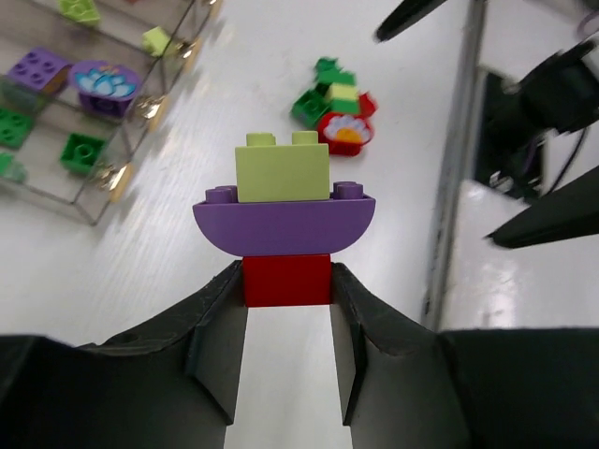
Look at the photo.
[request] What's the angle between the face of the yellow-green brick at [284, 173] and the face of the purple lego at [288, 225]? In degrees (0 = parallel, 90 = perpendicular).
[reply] 3 degrees
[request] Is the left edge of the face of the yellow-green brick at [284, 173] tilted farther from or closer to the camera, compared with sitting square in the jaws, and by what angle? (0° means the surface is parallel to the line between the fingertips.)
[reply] 0 degrees
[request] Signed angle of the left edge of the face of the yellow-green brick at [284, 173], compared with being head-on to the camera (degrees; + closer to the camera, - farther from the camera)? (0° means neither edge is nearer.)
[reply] -3
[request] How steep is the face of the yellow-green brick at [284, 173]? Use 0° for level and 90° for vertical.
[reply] 32 degrees
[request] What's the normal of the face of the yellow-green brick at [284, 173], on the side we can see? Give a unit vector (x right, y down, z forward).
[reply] [-0.01, 0.19, -0.98]
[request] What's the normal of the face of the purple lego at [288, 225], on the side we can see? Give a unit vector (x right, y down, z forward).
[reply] [0.00, 0.24, -0.97]
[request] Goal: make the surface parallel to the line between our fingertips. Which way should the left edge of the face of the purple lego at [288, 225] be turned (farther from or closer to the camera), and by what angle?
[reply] Turn it 1 degree farther from the camera
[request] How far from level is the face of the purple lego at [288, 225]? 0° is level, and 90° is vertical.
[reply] 34 degrees
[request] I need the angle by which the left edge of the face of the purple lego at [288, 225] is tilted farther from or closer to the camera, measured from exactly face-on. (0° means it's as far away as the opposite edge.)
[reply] 1 degree farther
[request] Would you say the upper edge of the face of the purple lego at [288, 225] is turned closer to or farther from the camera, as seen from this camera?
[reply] Closer
